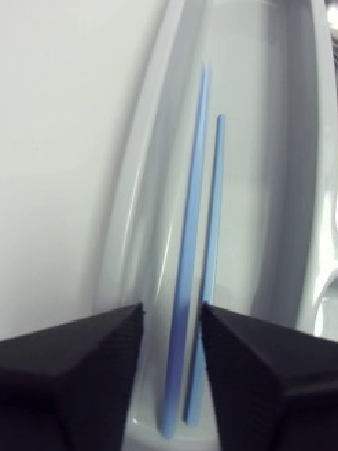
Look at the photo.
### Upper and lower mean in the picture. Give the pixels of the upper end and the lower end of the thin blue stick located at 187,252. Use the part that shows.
205,65 and 166,437

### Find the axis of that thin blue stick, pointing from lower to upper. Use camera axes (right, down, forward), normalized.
[0.12, -0.96, 0.24]

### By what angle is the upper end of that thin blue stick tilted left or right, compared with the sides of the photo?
6 degrees right

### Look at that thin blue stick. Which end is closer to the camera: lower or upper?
lower

